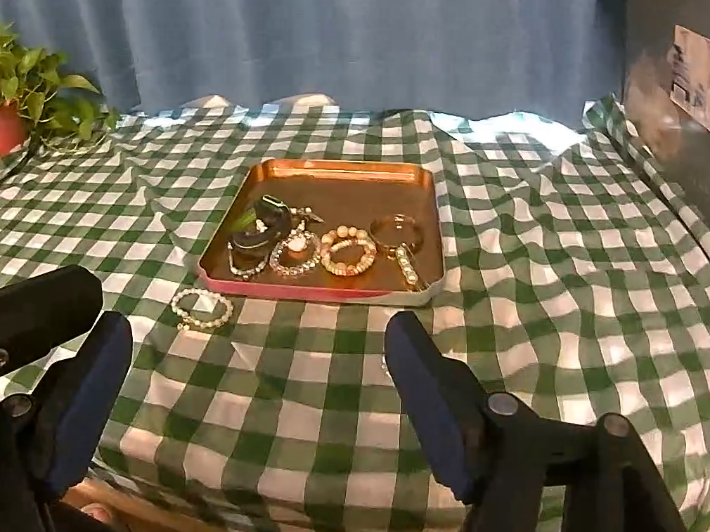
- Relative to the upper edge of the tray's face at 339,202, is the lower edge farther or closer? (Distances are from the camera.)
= closer
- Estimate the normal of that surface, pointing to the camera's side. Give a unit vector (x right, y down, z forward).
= (0.00, -0.76, -0.65)
